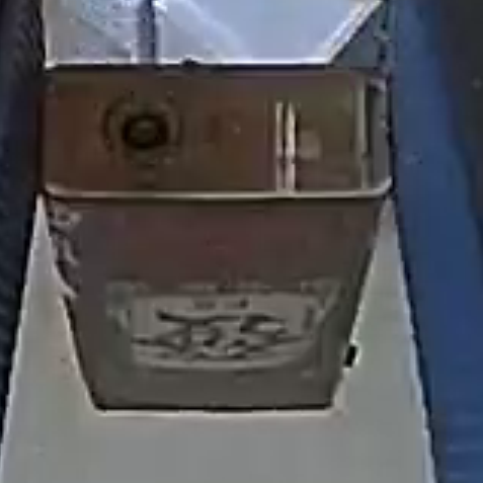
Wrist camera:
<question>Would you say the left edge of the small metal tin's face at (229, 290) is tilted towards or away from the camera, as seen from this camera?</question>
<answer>towards the camera</answer>
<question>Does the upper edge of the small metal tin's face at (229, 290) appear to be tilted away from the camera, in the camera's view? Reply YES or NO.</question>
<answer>NO</answer>
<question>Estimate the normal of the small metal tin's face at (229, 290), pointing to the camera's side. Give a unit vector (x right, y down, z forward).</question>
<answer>x=0.11, y=0.87, z=-0.49</answer>
